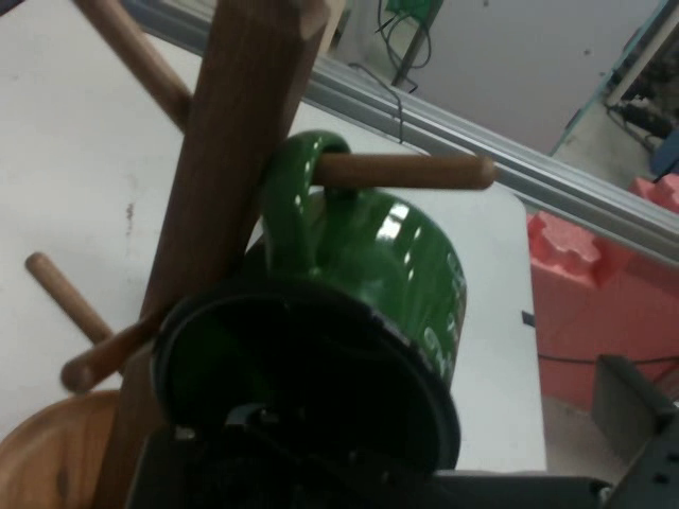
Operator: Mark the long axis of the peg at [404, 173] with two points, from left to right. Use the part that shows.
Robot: [315, 173] and [497, 173]
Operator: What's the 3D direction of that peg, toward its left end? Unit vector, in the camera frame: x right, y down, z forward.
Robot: x=-0.93, y=-0.05, z=0.37
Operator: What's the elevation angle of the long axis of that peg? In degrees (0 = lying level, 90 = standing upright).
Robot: 32°.
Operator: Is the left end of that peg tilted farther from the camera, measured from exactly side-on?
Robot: Yes.
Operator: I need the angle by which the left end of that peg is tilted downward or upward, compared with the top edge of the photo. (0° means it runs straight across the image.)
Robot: 0°.
